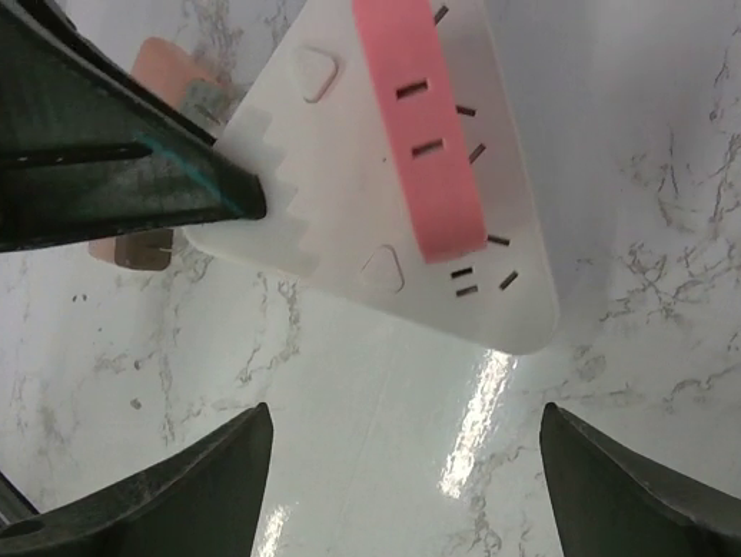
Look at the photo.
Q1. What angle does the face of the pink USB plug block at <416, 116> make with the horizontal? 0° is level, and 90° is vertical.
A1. 21°

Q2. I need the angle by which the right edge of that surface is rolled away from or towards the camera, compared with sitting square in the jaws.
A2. 13° towards

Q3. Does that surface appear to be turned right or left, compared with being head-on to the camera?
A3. left

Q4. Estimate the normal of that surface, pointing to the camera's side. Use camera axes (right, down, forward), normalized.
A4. x=-0.29, y=0.16, z=-0.94

